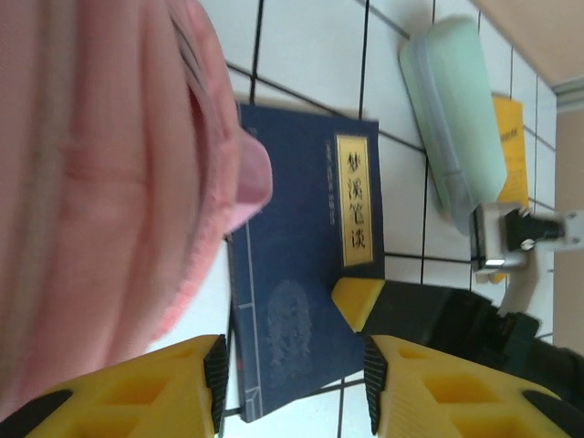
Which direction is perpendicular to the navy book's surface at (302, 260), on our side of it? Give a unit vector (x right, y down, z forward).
x=0.62, y=-0.01, z=-0.78
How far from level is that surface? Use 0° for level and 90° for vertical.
2°
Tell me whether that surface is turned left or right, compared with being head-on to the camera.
Right
